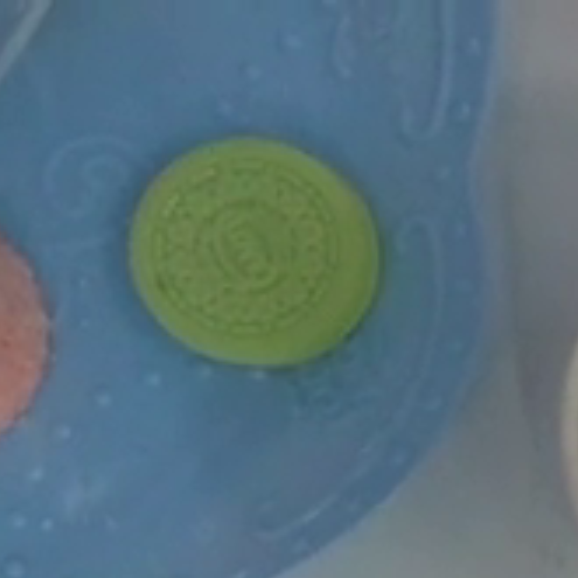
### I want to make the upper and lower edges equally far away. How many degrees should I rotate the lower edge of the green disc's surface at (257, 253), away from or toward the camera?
Turn it 23° away from the camera.

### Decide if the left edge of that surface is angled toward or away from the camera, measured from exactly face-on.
Away.

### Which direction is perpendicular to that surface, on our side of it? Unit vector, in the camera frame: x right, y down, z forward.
(-0.26, -0.36, -0.90)

